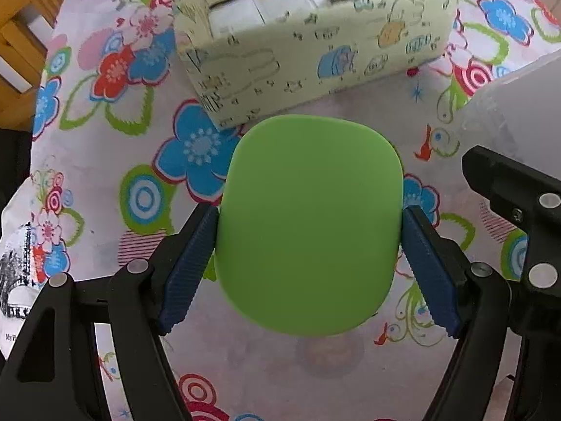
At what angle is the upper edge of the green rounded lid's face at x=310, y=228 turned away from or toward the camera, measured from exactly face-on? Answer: away by 2 degrees
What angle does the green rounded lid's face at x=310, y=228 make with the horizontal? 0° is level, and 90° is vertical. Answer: 4 degrees
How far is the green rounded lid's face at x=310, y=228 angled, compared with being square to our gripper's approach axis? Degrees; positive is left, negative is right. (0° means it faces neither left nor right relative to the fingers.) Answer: 1
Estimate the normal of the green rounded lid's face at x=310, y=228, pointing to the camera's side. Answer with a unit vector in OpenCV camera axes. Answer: [-0.08, -0.10, -0.99]
